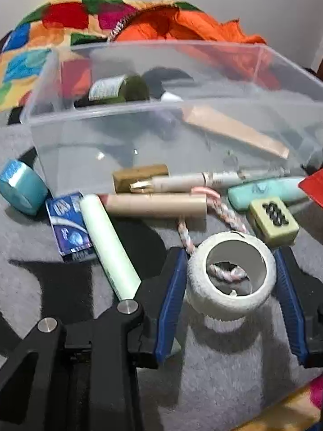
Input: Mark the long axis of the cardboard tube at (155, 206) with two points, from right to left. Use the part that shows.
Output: (211, 206) and (99, 205)
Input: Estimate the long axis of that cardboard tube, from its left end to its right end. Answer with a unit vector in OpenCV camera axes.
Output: x=0.99, y=0.00, z=-0.15
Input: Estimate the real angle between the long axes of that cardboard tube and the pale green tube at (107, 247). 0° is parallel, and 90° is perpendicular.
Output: 58°.
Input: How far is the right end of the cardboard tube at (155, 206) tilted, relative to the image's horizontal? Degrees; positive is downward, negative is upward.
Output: 1
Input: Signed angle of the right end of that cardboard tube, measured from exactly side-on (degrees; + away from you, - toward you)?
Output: -10
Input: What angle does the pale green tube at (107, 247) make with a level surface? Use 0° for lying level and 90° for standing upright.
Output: 6°.
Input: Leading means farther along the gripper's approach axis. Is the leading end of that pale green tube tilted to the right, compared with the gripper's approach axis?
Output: No.
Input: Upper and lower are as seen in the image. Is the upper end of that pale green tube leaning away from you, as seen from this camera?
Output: Yes.
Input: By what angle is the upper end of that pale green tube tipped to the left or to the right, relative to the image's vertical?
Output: To the left by 25°.
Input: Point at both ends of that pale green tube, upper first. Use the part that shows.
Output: (86, 195) and (133, 298)
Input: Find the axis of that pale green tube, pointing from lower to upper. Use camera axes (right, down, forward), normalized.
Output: x=-0.45, y=-0.74, z=0.50
